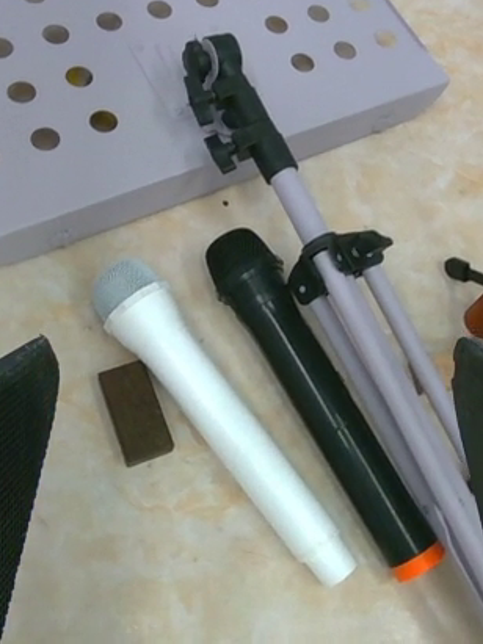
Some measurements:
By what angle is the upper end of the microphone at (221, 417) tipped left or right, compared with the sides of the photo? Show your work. Ends: upper (106, 269); lower (345, 576)
Result: 38 degrees left
